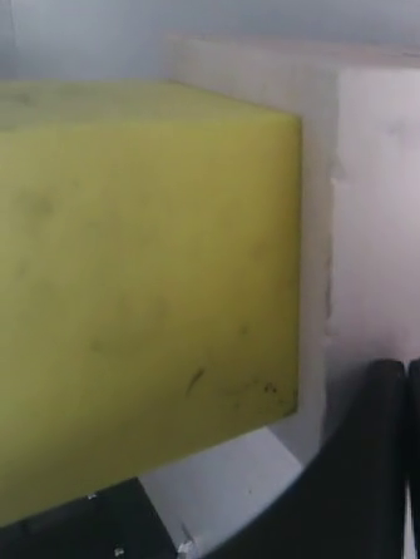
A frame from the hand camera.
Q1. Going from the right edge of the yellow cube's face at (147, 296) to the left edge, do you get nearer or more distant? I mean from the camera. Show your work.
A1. Normal (right, down, forward): (0.37, 0.38, -0.85)
Result: Nearer

